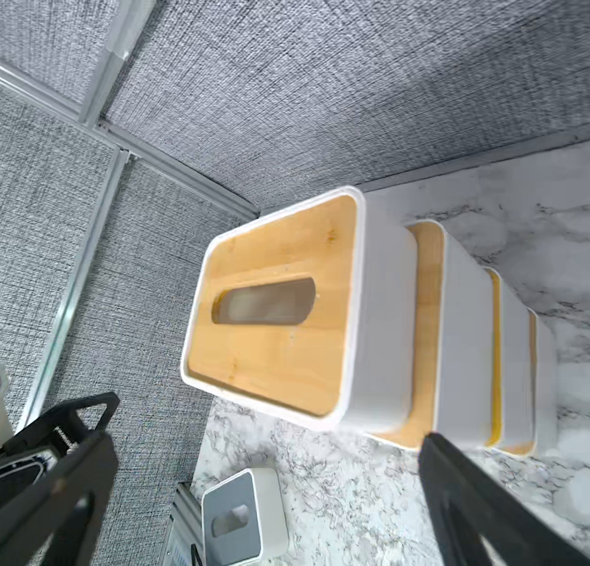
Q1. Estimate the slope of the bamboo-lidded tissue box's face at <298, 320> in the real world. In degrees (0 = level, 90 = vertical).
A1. 1 deg

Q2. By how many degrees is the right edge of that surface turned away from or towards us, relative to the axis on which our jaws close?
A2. 48 deg towards us

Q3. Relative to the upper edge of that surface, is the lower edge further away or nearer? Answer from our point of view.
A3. nearer

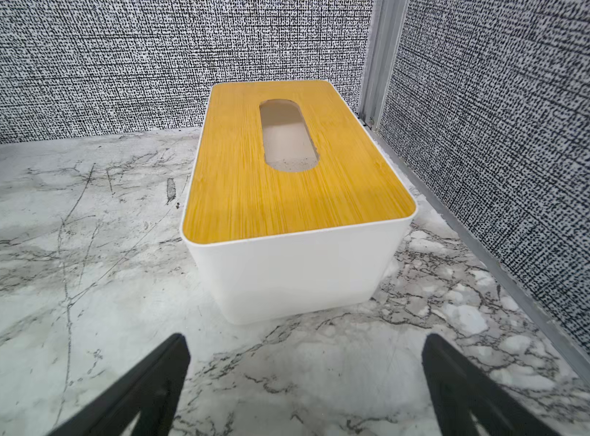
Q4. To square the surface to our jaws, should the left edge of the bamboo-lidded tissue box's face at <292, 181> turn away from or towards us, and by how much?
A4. turn it 2 deg away from us

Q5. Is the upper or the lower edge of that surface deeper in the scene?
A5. the upper edge

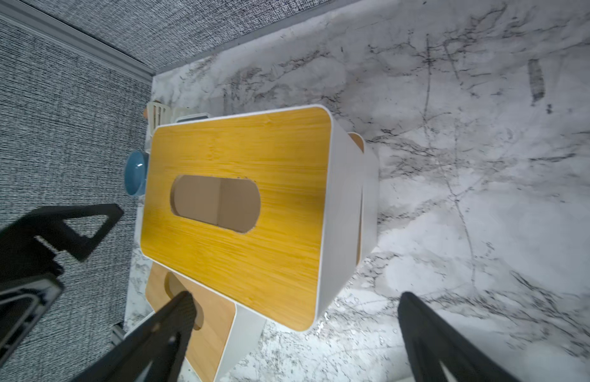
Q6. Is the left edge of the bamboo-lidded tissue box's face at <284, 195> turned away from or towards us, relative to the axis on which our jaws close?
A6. away from us

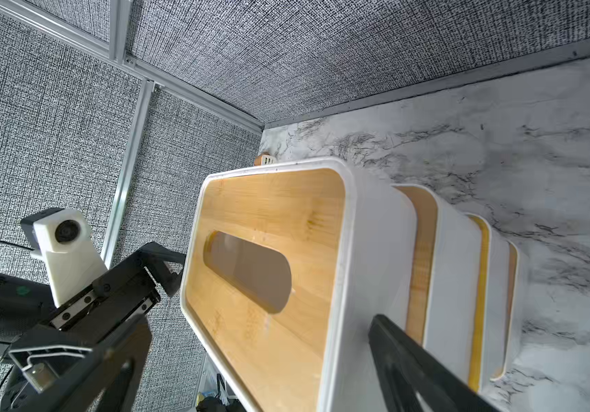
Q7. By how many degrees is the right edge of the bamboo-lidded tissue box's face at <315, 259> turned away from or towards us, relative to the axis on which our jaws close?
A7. 55 deg towards us

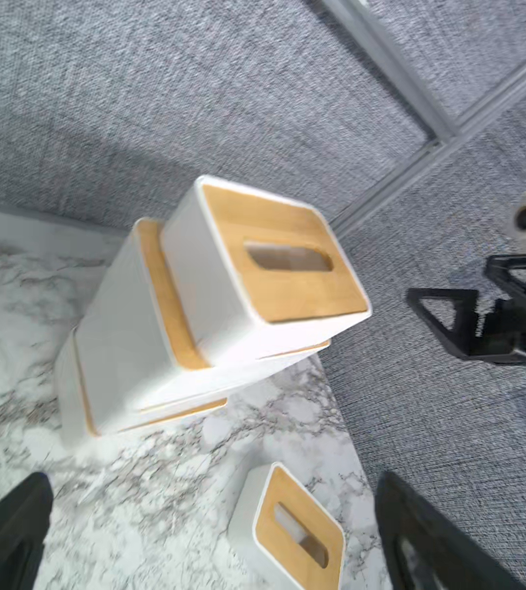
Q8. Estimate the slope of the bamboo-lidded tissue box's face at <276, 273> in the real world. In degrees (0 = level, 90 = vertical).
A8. 1 deg

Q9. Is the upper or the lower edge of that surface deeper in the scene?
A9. the upper edge

